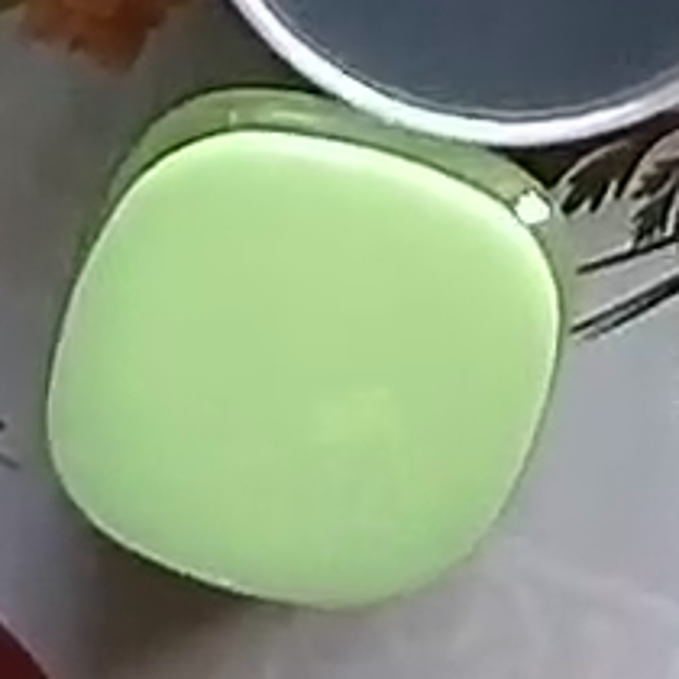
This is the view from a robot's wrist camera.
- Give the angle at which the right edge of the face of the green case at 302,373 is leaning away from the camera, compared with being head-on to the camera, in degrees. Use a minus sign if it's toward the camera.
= -2
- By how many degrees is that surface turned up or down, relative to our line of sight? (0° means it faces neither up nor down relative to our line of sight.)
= Down by 8°.
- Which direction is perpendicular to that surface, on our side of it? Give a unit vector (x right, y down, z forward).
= (-0.02, 0.13, -0.99)
